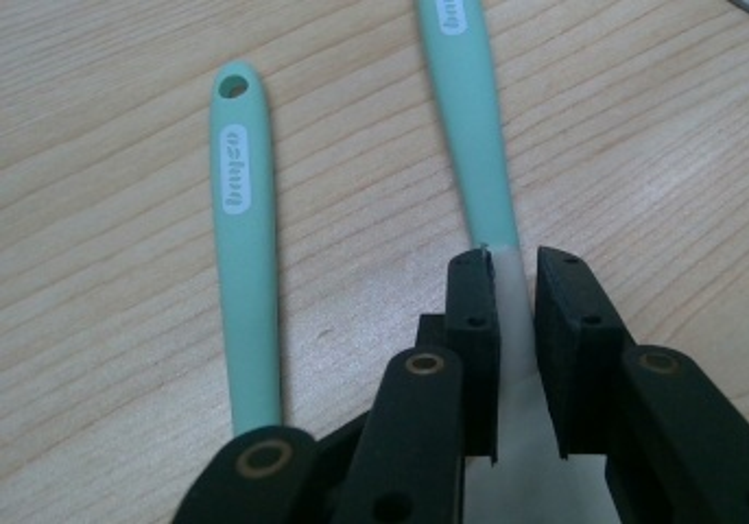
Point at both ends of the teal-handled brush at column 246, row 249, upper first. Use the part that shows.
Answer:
column 235, row 61 and column 257, row 430
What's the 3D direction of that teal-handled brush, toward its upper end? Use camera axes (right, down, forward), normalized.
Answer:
[-0.12, -0.96, 0.26]
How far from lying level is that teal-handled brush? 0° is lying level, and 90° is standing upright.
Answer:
2 degrees.
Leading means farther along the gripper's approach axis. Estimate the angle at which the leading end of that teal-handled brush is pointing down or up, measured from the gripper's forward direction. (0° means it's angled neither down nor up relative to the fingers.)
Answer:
Up by 59 degrees.
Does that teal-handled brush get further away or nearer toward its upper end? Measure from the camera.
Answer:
Further away.
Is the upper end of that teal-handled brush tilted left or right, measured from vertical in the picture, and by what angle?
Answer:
Left by 3 degrees.
